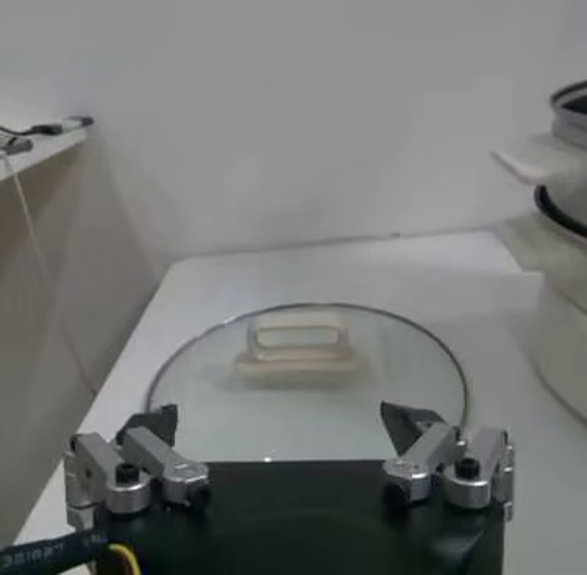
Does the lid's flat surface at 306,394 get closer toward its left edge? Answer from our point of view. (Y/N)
N

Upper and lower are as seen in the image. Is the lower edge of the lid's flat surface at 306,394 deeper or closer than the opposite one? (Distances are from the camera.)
Closer

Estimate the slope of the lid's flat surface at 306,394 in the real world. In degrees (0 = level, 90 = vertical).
1°

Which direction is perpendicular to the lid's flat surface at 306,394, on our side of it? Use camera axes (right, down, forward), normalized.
x=-0.11, y=-0.89, z=-0.45

